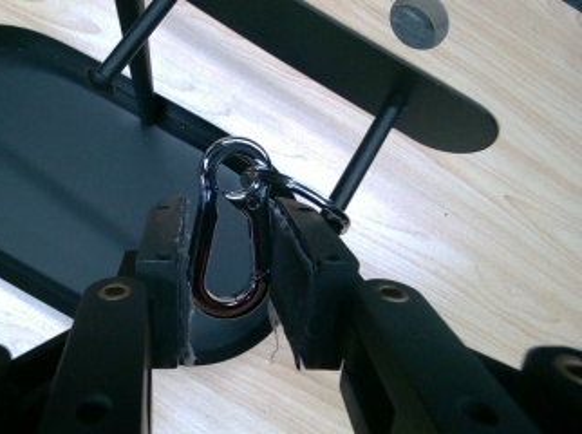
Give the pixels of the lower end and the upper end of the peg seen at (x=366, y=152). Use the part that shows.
(x=334, y=205) and (x=400, y=94)
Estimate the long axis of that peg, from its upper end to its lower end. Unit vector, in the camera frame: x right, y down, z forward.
x=-0.49, y=0.84, z=-0.24
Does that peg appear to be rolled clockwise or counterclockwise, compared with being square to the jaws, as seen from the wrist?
CW
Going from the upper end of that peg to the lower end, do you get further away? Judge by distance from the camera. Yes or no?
No
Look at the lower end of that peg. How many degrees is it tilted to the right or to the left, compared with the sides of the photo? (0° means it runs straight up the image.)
30 deg left
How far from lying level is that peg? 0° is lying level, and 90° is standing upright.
0 deg
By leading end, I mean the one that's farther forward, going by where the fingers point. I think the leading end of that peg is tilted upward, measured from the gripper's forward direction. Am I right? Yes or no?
Yes
